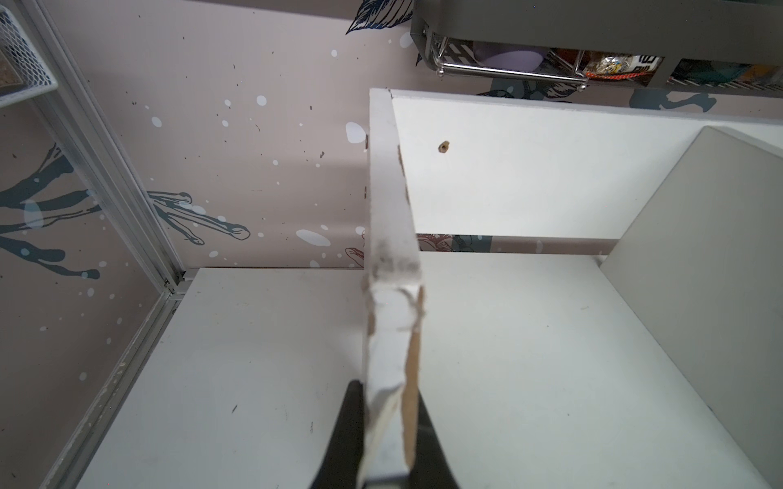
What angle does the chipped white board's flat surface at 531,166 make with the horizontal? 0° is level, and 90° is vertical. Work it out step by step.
Normal (right, down, forward): x=0.07, y=0.66, z=-0.75
Up: x=0.09, y=-0.74, z=-0.67
Result: 89 degrees

